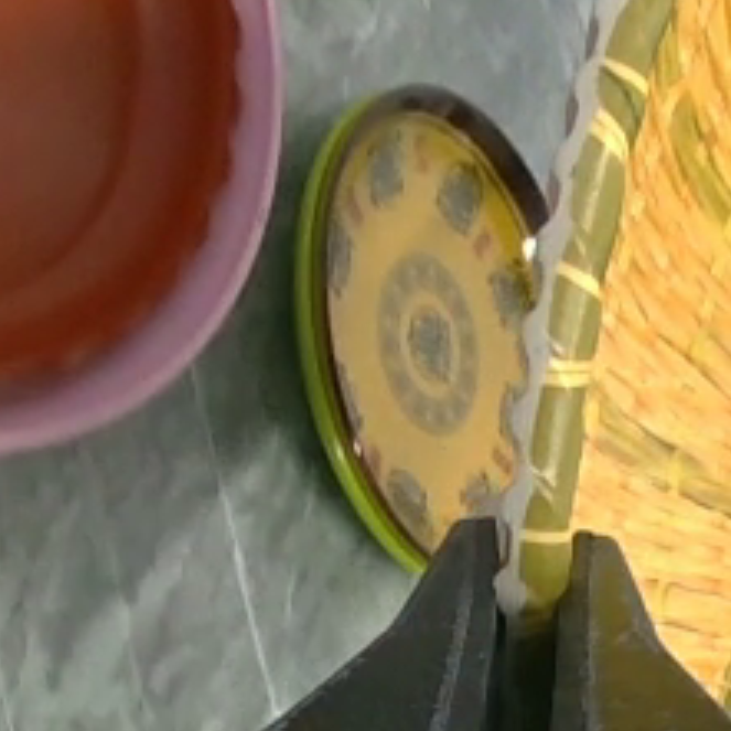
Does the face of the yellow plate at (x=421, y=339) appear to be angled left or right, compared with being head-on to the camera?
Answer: right
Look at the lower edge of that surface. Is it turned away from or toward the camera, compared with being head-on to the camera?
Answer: toward
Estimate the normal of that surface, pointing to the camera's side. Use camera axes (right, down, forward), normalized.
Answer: x=0.81, y=-0.13, z=-0.57
